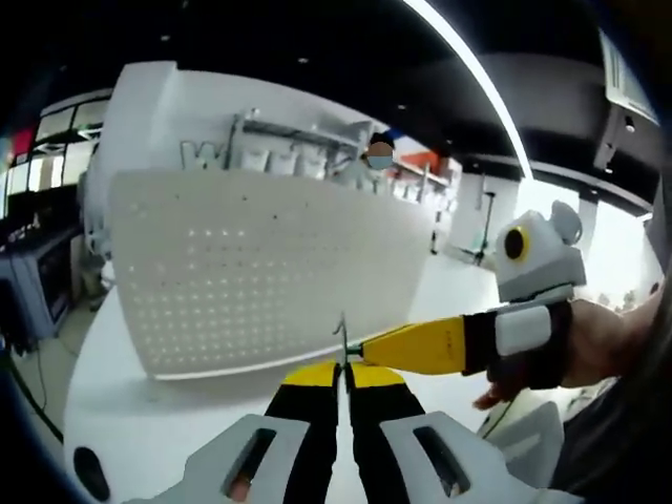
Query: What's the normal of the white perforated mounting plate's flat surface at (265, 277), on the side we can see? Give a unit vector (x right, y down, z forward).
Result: [0.55, 0.29, -0.78]
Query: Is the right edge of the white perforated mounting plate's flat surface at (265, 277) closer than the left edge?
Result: No
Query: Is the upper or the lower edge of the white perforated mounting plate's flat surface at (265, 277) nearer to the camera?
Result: Upper
